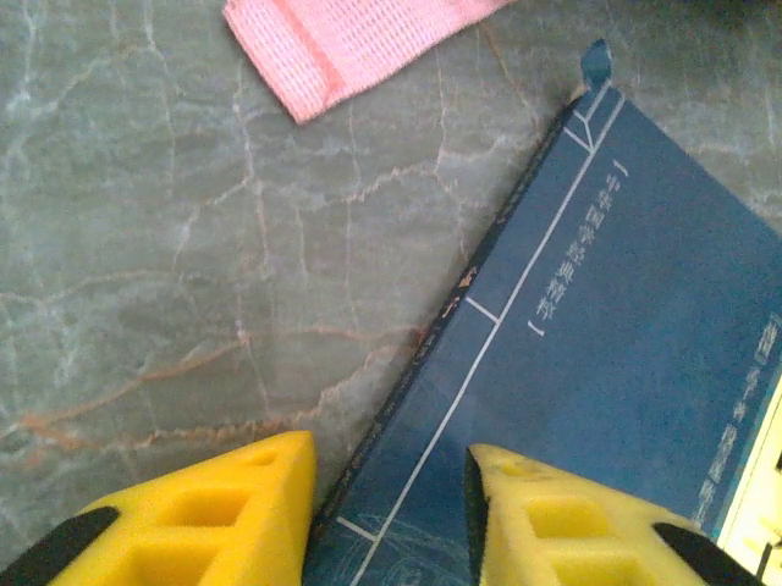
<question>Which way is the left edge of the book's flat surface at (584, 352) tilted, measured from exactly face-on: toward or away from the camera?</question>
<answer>toward the camera</answer>
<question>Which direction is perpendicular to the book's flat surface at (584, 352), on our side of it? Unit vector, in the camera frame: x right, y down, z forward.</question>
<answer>[0.31, -0.10, -0.95]</answer>
